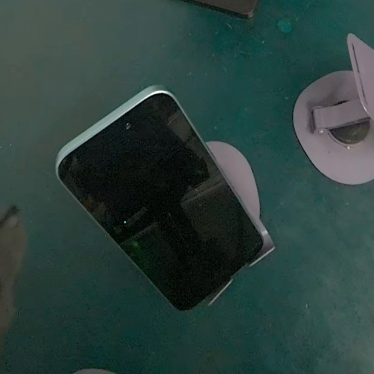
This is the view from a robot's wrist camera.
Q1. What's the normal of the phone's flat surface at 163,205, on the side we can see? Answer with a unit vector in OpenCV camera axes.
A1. (0.29, 0.62, -0.73)

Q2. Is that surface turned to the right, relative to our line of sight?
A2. yes

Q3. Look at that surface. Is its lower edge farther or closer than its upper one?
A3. farther

